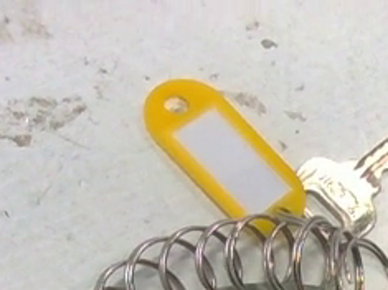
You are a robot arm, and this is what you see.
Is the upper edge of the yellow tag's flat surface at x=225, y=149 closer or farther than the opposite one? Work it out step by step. Normal (right, down, forward): [0.07, -0.44, -0.90]
Result: Farther
